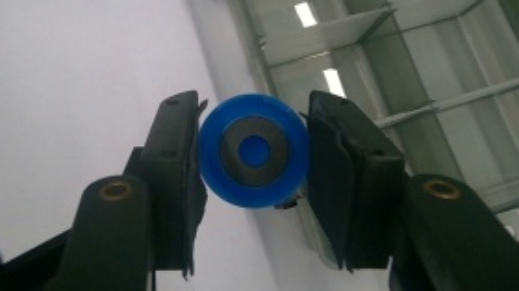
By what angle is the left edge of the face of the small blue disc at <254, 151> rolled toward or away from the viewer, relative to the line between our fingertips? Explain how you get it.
Normal (right, down, forward): (0.08, 0.20, -0.98)
Line between the fingertips: (0.99, 0.00, 0.11)
Result: 2 degrees away from the viewer
